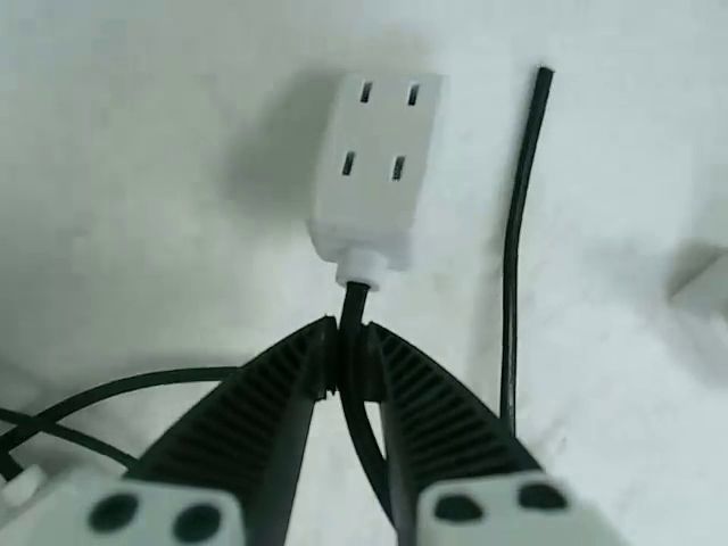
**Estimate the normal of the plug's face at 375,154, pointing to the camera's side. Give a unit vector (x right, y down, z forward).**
[-0.21, -0.23, -0.95]

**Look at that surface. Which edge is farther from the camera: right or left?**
Left.

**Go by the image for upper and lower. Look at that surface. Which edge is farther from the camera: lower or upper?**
Upper.

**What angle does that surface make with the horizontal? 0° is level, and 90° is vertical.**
28 deg.

